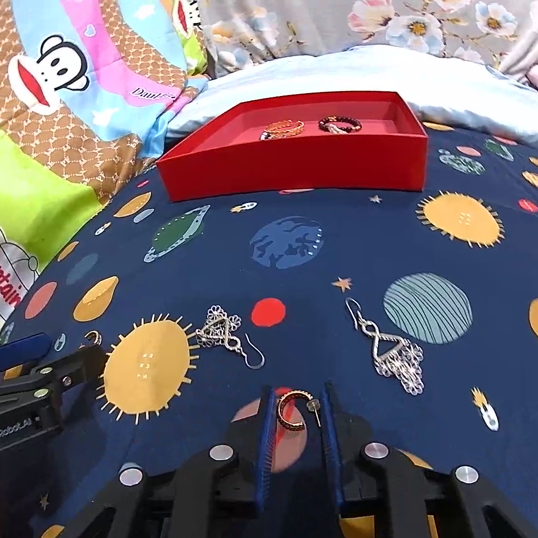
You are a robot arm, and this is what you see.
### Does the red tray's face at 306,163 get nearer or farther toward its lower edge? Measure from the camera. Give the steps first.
Normal (right, down, forward): x=-0.24, y=0.70, z=-0.67
Result: farther

